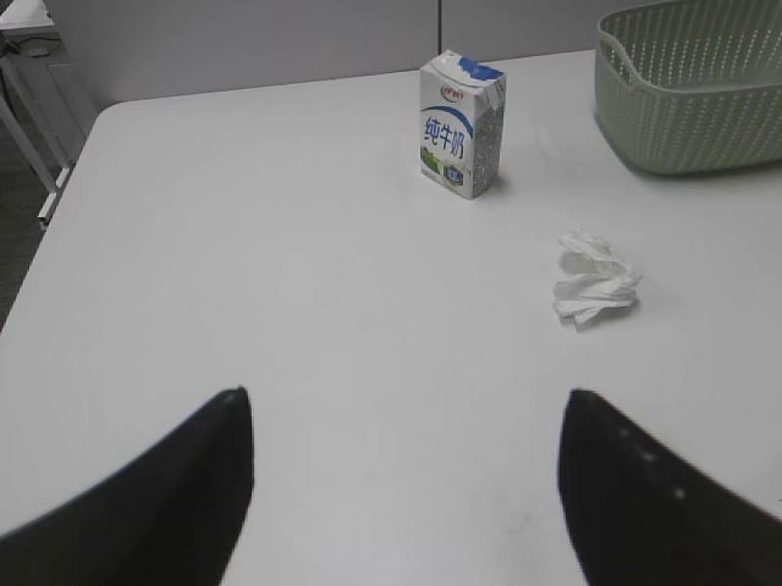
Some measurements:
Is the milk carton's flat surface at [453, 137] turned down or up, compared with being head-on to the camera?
Down
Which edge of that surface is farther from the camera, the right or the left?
Left
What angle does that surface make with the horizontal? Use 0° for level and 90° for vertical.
89 deg
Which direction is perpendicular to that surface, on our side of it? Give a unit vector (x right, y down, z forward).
[-0.74, 0.52, -0.42]
